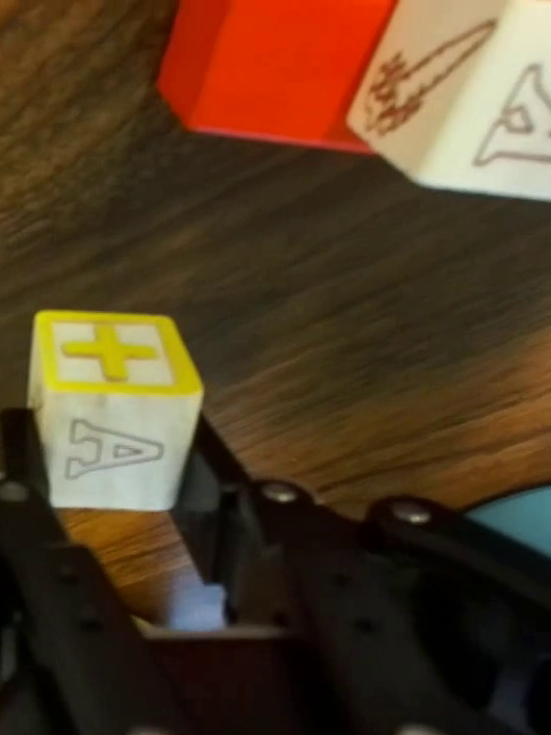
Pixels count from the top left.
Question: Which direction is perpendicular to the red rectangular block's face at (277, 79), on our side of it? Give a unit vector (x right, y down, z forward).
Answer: (0.32, 0.62, -0.72)

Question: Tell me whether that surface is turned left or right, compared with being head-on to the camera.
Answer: Right

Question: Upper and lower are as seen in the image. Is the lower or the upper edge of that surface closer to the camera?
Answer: Upper

